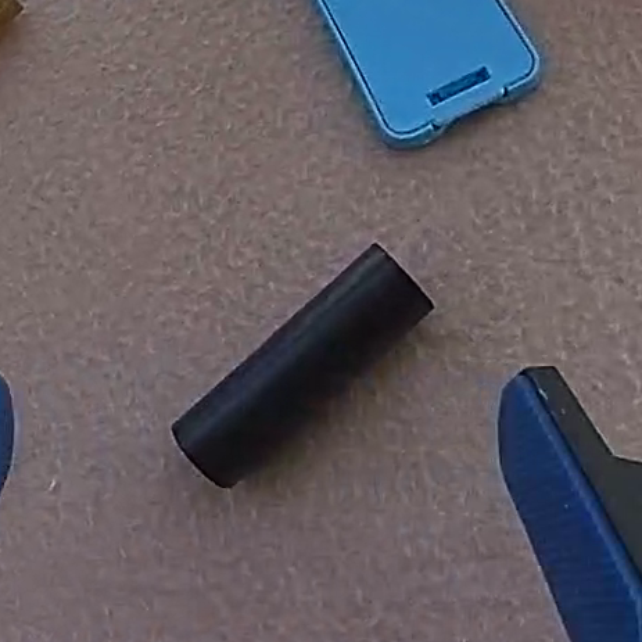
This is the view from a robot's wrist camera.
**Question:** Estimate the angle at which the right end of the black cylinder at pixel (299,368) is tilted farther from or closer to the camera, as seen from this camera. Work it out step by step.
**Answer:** Ends: right (402,267); left (193,466)
Axis, left to right (right, down, forward): x=0.72, y=-0.70, z=-0.05
Result: closer by 6 deg

